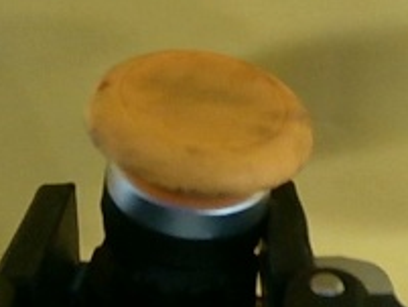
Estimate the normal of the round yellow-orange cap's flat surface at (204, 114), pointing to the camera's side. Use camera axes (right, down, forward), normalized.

(0.15, -0.68, -0.72)

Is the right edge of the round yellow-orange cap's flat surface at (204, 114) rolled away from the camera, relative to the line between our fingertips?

Yep.

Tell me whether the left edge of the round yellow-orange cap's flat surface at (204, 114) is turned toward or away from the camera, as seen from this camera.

Toward.

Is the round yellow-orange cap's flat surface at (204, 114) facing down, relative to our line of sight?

Nope.

